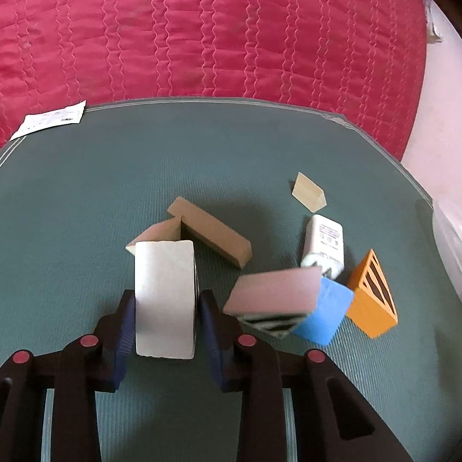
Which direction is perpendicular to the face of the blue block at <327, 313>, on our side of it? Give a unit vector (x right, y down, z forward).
(-0.13, -0.06, -0.99)
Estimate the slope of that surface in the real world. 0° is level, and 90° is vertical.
43 degrees
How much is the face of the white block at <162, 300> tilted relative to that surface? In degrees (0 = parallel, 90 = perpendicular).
14 degrees
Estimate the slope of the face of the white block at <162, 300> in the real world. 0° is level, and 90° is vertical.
33 degrees
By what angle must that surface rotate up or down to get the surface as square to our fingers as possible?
Turn it down by 25 degrees
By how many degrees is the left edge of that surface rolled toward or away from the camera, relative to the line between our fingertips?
Away by 11 degrees
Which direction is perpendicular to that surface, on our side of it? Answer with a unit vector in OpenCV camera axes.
(0.08, -0.18, -0.98)
